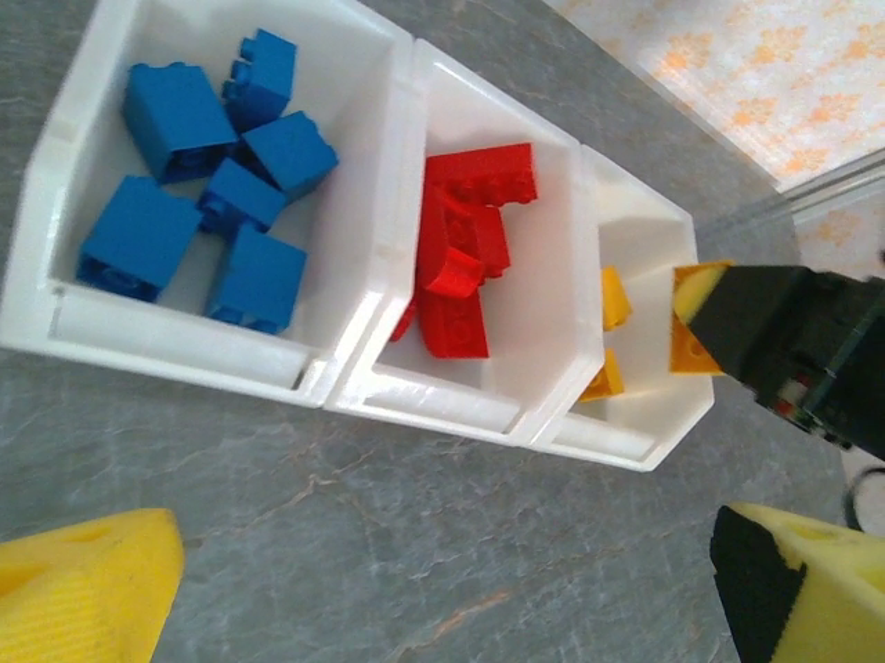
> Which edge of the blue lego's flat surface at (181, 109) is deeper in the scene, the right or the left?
right
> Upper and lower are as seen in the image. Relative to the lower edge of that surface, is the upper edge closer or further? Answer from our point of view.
further
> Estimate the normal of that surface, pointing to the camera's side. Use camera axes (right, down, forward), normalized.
(0.57, -0.26, -0.78)
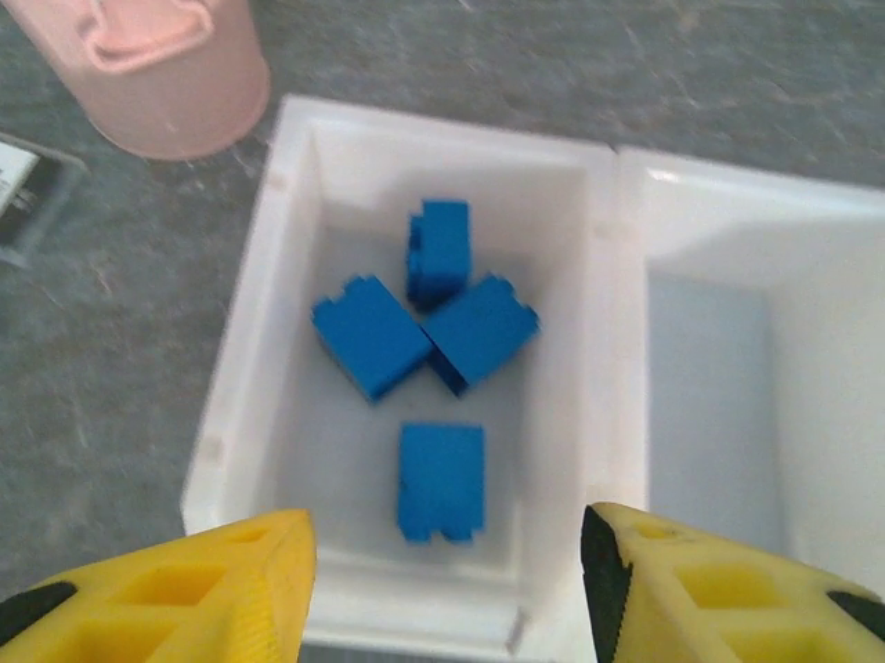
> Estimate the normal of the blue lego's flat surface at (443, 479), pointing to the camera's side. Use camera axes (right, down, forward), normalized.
(0.09, -0.30, -0.95)
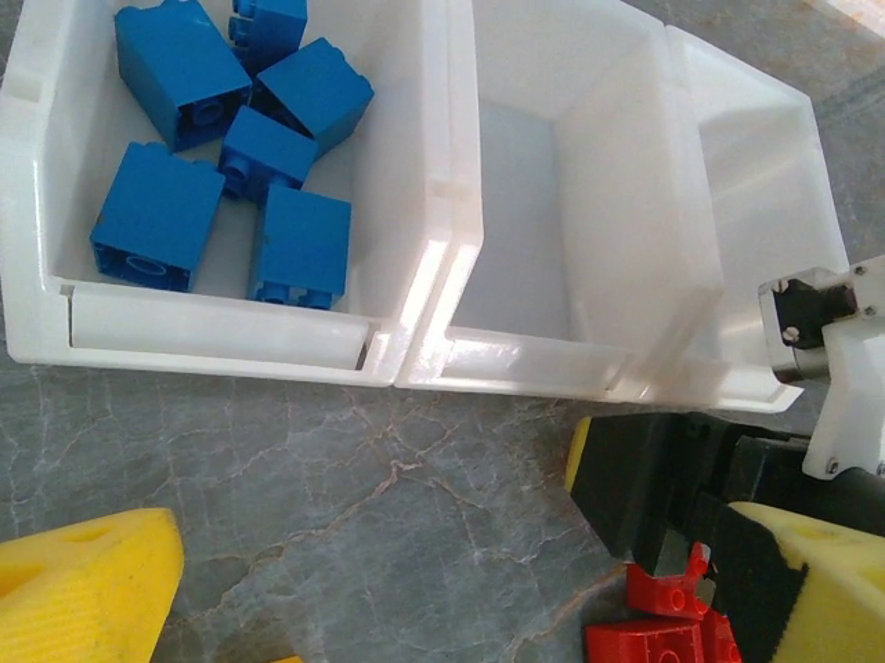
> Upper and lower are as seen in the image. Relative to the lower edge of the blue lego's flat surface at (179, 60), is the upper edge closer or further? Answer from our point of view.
further
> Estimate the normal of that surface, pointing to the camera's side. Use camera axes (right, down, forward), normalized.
(0.43, -0.25, -0.87)
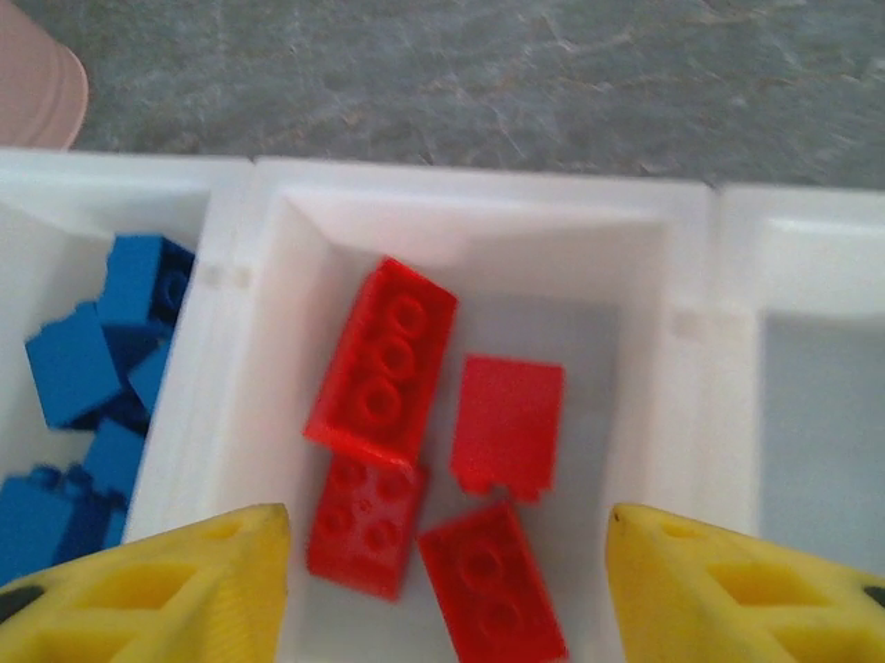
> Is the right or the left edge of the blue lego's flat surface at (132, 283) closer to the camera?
right
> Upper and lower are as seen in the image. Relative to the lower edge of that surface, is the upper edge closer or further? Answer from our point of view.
further
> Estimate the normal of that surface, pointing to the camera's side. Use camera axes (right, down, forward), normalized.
(-0.18, -0.17, -0.97)
